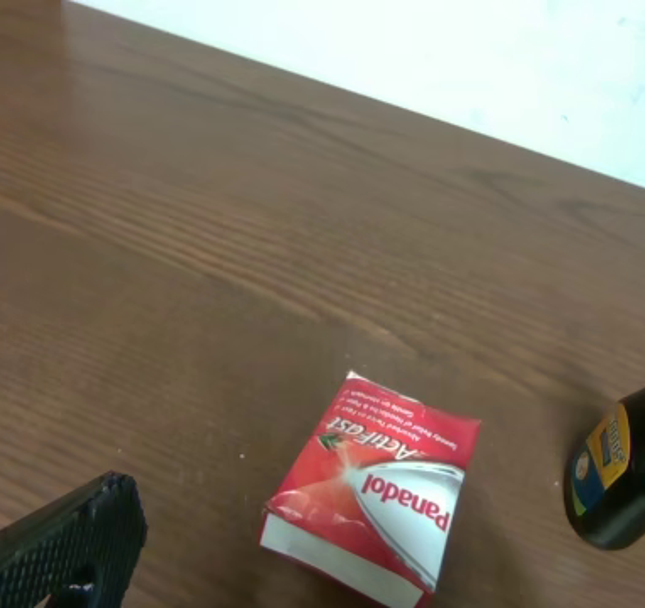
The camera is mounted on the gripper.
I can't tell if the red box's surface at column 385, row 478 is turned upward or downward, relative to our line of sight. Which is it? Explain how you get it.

Normal (right, down, forward): (0.08, -0.68, -0.73)
Result: Up.

